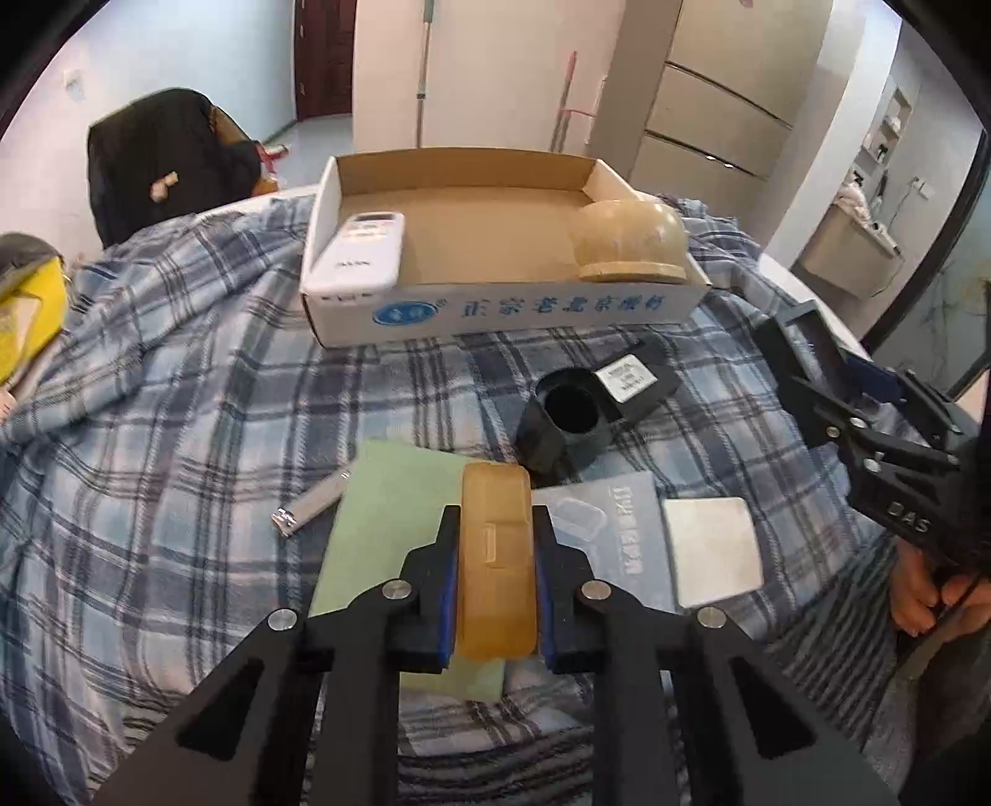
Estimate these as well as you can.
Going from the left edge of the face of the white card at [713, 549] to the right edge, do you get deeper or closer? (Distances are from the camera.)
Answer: deeper
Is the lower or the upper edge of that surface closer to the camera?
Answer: lower
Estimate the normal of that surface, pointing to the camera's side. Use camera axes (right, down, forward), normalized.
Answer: [0.14, -0.58, -0.80]
